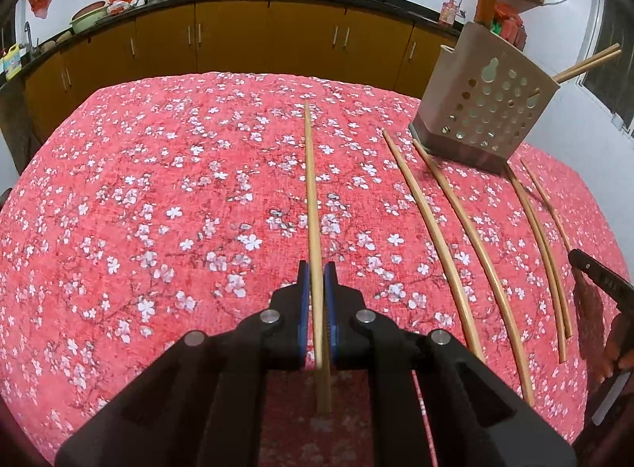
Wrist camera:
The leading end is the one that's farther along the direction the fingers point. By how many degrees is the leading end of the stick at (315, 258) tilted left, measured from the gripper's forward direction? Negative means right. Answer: 3
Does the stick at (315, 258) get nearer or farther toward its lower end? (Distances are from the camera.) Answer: nearer
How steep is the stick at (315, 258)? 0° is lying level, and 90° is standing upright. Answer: 4°
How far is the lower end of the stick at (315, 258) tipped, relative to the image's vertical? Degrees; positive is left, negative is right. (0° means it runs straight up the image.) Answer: -3
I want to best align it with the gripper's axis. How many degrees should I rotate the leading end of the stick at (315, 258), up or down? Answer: turn it down by 32°
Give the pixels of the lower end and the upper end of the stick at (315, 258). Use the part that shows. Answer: (324, 413) and (307, 101)
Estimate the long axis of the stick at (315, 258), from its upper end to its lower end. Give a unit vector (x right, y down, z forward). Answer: x=0.05, y=0.80, z=-0.60
